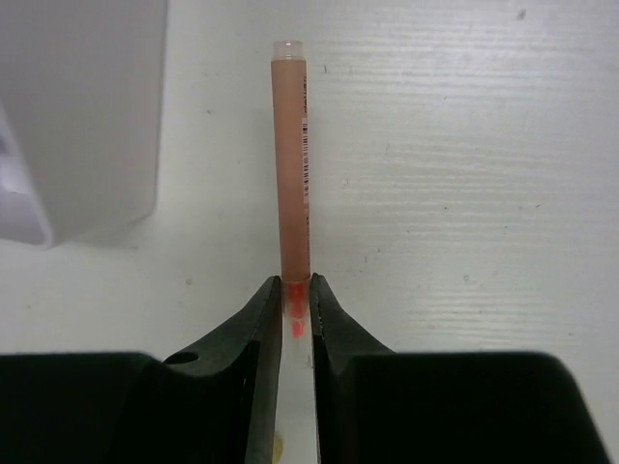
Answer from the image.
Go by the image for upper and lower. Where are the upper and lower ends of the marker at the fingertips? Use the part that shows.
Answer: (289, 41) and (296, 337)
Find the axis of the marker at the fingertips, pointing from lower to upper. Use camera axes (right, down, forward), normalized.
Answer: [-0.01, -0.96, -0.30]
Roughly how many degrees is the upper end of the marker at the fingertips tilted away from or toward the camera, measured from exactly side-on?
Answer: 13 degrees toward
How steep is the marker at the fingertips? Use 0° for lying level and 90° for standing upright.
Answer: 6 degrees
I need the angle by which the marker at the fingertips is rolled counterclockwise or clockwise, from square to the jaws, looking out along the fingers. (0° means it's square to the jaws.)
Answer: 0 degrees
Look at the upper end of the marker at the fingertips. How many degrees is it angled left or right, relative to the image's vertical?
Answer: 1 degree left
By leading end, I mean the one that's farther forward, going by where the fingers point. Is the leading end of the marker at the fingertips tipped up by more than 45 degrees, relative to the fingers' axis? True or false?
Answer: True
